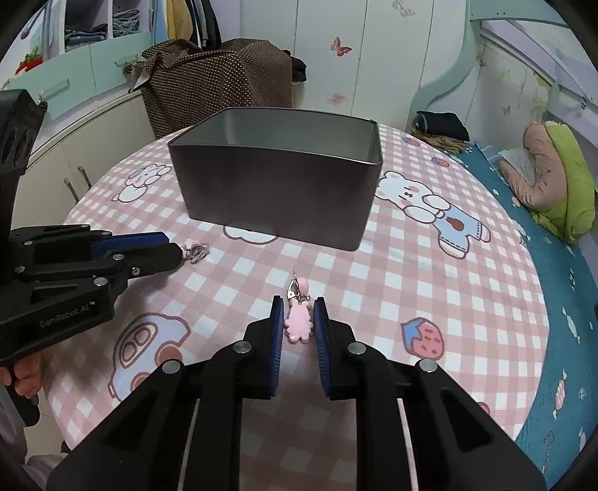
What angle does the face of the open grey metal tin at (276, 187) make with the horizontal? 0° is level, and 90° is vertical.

90°

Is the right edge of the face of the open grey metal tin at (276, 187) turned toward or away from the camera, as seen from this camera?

toward

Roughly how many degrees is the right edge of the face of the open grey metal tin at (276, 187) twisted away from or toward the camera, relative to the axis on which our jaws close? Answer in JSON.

{"direction": "toward", "degrees": 14}

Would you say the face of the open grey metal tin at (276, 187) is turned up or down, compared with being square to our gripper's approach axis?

down

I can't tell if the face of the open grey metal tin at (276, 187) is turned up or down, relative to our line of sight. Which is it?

down

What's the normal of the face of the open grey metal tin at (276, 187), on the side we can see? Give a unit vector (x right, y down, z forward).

(-0.24, 0.71, -0.66)

